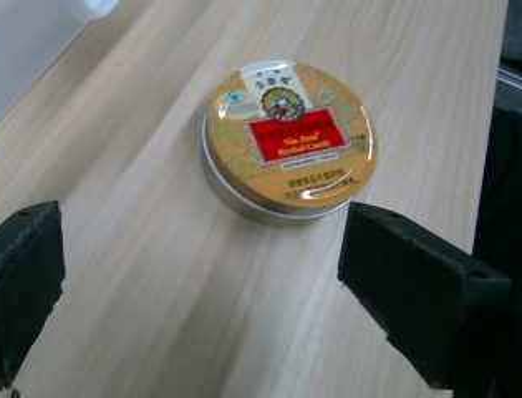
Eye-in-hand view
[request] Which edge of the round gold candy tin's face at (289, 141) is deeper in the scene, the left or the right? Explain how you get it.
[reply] Normal (right, down, forward): [0.30, -0.39, -0.87]
Result: the right edge
